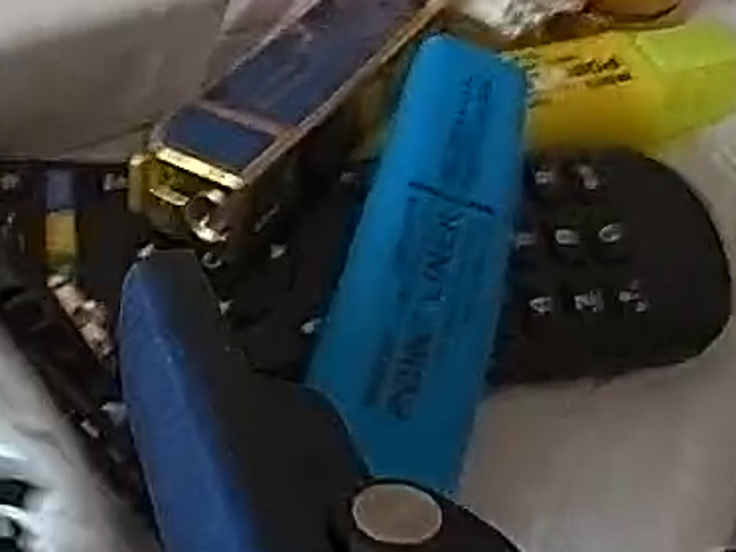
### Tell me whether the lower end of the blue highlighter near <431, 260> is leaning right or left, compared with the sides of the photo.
left

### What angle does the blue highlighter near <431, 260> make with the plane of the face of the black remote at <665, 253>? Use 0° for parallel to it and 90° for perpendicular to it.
9 degrees

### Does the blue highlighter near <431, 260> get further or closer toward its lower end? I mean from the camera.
closer

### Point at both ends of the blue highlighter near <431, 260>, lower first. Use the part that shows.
<371, 477> and <479, 40>

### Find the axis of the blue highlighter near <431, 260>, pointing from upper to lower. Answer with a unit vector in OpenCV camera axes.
(-0.23, 0.84, -0.49)

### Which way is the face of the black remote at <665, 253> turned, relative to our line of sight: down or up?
up

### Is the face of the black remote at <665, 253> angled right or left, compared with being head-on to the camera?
right

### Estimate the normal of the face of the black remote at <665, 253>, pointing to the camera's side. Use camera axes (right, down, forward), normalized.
(0.28, -0.56, -0.78)

